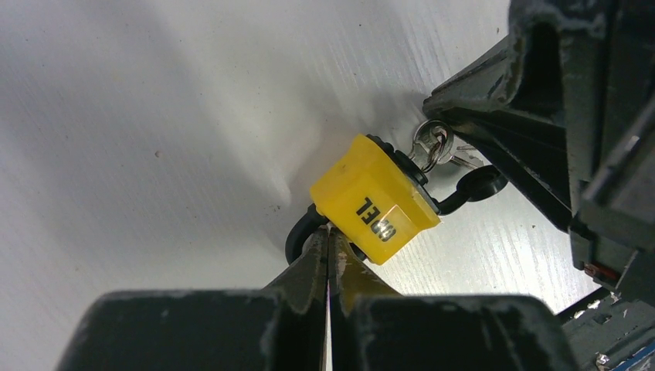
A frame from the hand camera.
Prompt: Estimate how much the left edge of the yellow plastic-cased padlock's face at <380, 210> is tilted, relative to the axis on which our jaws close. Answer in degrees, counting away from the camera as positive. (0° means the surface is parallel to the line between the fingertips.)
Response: -4

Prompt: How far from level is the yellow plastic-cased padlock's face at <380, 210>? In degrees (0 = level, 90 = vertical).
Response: 9 deg

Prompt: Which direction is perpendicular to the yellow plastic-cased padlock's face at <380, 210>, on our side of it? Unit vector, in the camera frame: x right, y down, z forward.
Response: x=0.06, y=0.18, z=-0.98

